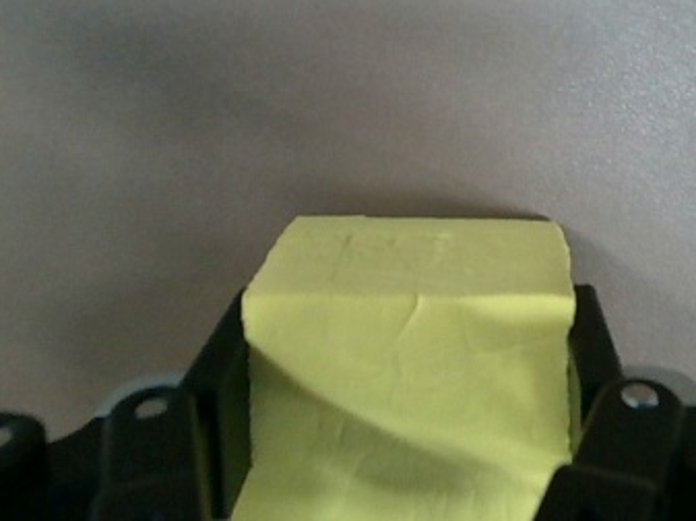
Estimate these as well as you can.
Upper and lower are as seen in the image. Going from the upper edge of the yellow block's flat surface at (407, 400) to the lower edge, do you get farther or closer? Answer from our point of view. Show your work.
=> Normal (right, down, forward): x=-0.14, y=0.23, z=-0.96
Result: Farther
